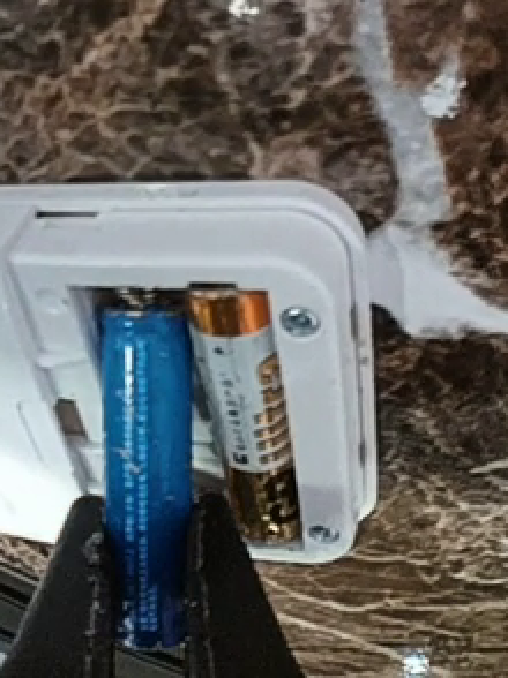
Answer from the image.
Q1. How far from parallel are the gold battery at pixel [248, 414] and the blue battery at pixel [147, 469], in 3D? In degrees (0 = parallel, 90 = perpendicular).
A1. 30 degrees

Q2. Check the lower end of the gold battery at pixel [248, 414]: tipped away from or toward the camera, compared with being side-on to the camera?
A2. Away from the camera

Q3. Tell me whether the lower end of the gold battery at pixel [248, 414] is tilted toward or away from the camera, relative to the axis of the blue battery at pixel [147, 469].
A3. Away from the camera

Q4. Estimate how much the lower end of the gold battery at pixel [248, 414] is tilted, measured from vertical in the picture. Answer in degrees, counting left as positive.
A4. -12

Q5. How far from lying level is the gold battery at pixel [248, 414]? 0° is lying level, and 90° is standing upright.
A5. 0 degrees

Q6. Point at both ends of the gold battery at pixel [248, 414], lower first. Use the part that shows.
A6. [276, 545] and [219, 283]

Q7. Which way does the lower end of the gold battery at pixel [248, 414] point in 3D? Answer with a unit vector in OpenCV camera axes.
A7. [0.15, 0.75, 0.65]

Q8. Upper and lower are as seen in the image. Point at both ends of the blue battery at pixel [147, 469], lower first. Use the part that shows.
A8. [152, 648] and [143, 291]

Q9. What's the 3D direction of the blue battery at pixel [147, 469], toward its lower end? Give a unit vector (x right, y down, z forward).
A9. [0.02, 0.98, 0.21]

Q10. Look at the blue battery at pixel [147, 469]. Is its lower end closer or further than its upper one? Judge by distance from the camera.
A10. Further

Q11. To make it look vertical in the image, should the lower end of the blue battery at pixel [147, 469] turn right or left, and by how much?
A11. Turn it left by 2 degrees

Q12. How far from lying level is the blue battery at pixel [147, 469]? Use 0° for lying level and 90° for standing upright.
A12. 30 degrees

